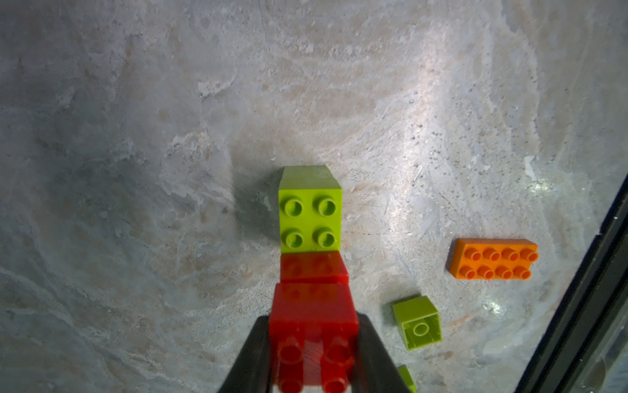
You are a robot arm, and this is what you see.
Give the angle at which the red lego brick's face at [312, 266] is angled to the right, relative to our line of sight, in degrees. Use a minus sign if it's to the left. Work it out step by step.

Normal (right, down, forward): x=-0.01, y=-0.94, z=-0.33
Result: -1

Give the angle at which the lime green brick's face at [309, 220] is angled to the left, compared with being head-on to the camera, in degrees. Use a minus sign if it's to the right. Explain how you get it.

Normal (right, down, forward): x=0.06, y=0.18, z=-0.98
Result: -2

